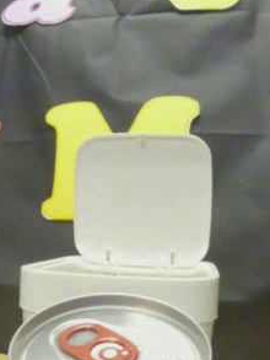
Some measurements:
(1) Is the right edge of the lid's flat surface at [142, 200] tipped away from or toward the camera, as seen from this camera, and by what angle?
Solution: 9 degrees toward
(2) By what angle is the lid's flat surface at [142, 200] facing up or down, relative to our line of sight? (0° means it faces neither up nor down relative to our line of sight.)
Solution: 0 degrees
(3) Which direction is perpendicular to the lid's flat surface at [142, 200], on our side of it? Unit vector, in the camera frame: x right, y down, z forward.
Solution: [-0.18, -0.06, -0.98]
